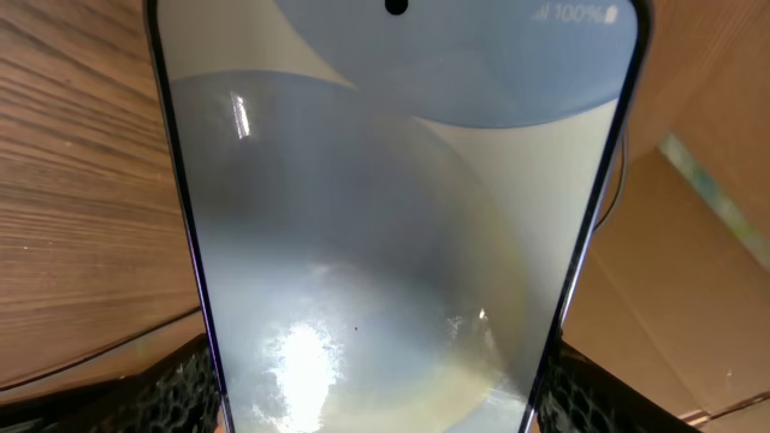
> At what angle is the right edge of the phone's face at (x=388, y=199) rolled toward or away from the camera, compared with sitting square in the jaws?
2° toward the camera
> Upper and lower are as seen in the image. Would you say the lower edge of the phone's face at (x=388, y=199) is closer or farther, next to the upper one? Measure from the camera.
Farther
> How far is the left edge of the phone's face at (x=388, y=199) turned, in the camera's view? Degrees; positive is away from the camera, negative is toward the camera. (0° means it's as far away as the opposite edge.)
2
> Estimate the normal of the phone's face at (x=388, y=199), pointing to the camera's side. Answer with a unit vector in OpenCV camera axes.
(-0.04, 0.41, -0.91)
